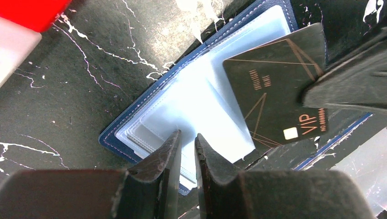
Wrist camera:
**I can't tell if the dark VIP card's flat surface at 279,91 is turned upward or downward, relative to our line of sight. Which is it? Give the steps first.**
Normal (right, down, forward): [-0.07, 0.60, -0.80]
Result: Down

